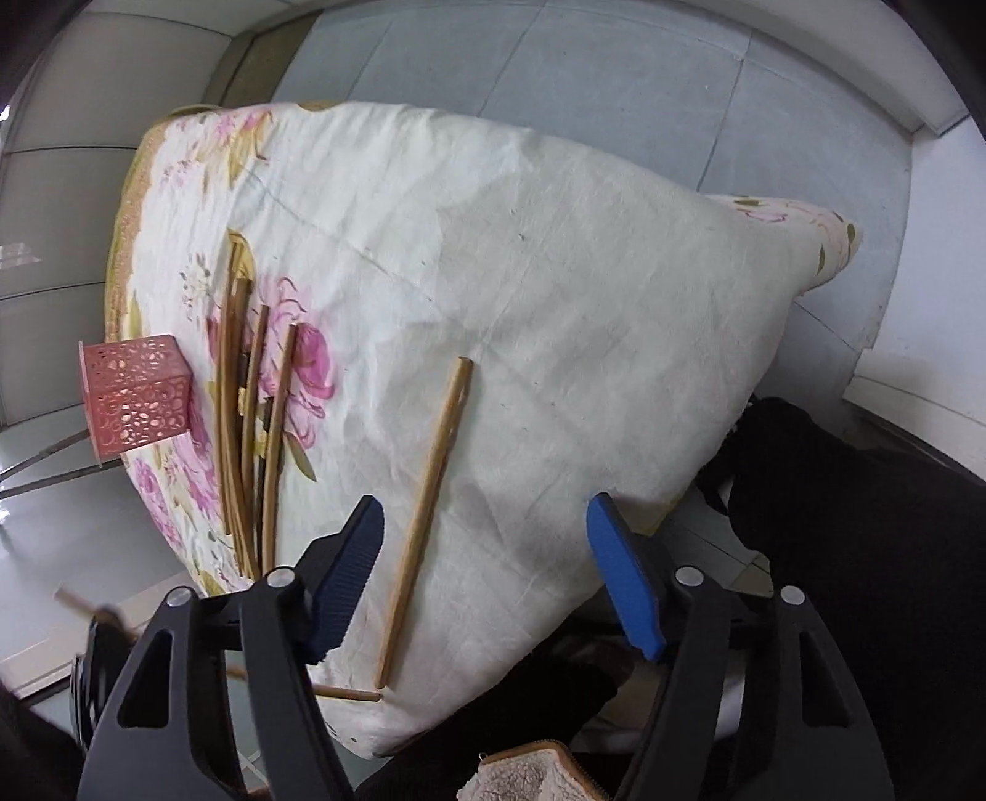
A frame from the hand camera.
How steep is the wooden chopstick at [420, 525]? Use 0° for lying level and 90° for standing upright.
1°
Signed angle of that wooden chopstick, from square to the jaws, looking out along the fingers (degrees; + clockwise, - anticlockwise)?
17
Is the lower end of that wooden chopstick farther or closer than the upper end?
farther
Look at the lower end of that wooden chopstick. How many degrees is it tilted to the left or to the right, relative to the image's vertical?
left by 15°
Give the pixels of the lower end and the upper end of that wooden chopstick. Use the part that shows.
[378, 689] and [467, 358]
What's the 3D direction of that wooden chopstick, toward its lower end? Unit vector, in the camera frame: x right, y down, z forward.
[-0.30, 0.90, 0.32]
